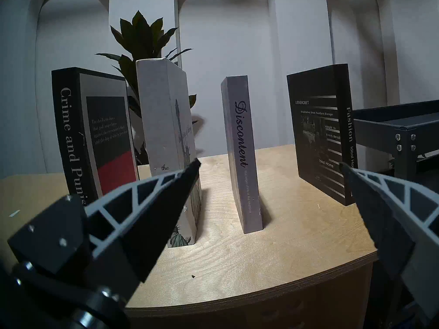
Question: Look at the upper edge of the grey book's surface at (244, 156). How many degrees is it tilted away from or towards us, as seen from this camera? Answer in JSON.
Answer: {"direction": "towards", "degrees": 16}

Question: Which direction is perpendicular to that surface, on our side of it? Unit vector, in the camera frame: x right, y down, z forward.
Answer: (0.00, 0.30, -0.95)

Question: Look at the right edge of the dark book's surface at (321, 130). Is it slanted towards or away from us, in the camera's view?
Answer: towards

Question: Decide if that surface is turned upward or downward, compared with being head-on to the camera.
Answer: down

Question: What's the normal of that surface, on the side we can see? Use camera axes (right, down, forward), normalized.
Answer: (-0.97, 0.21, -0.10)

